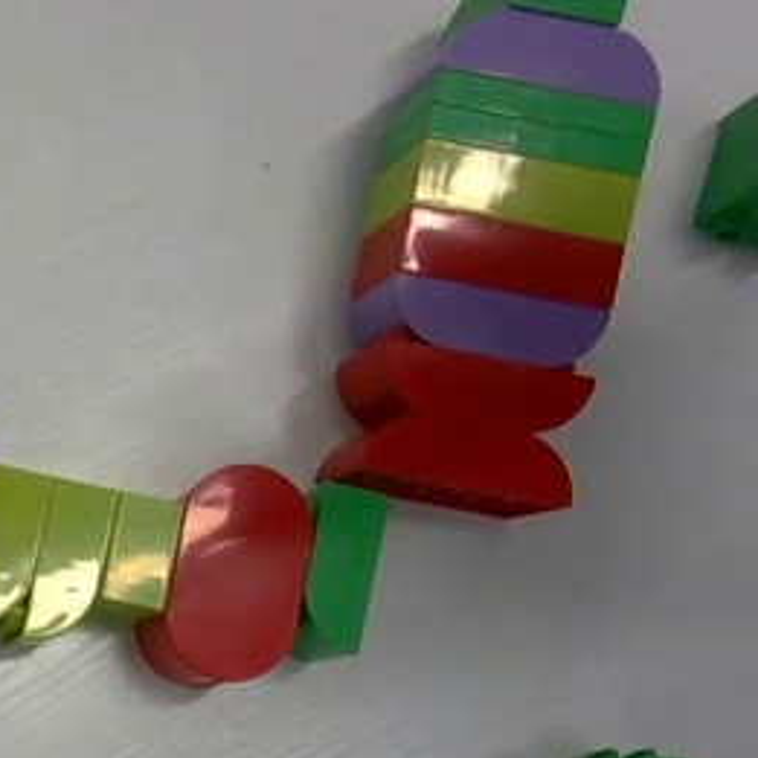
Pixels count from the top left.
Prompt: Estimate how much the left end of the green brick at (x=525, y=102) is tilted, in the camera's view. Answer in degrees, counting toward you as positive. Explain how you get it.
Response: Ends: left (x=404, y=80); right (x=656, y=124)
Axis, right to left (right, down, forward): [-0.90, -0.23, -0.36]
Result: 23

